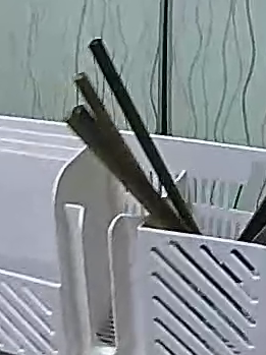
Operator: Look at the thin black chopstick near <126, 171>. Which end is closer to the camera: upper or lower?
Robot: the upper end
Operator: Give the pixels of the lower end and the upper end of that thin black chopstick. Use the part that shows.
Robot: <181, 232> and <72, 109>
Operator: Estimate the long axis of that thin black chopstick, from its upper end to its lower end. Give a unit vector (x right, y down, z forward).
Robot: [0.57, 0.64, 0.52]
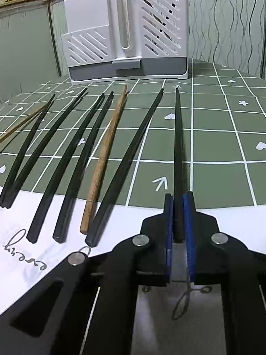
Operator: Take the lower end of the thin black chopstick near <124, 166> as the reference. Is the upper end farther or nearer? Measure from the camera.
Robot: farther
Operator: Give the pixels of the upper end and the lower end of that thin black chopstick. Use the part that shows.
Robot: <163, 88> and <90, 246>
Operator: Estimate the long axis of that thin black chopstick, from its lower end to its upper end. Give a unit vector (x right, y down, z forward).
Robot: [0.29, -0.73, 0.62]
